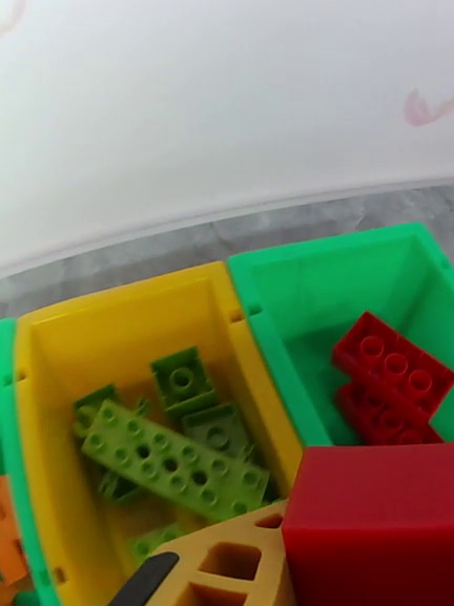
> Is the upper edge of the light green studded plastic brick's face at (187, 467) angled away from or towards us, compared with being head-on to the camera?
Away from us
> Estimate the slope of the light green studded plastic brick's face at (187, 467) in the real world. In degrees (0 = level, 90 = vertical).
2 degrees
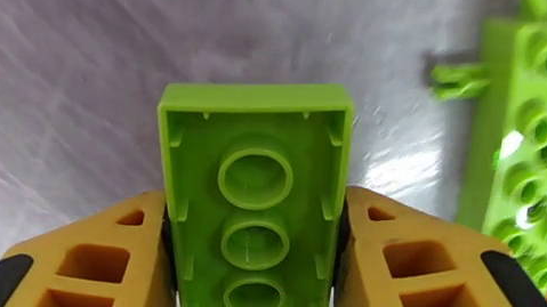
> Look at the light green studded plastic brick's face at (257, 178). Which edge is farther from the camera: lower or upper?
The lower edge
